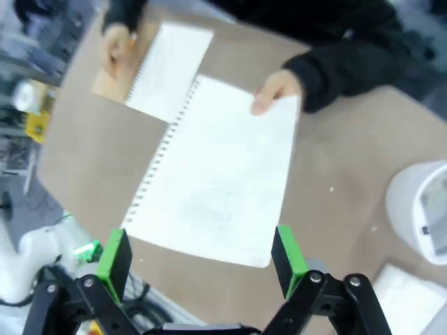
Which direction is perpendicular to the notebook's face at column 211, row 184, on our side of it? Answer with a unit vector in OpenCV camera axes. (0.11, -0.53, -0.84)
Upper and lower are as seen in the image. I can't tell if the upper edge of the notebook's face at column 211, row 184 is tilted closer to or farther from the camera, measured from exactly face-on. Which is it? Farther
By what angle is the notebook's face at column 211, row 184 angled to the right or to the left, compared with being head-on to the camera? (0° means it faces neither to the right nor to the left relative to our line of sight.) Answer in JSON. {"direction": "right", "degrees": 5}
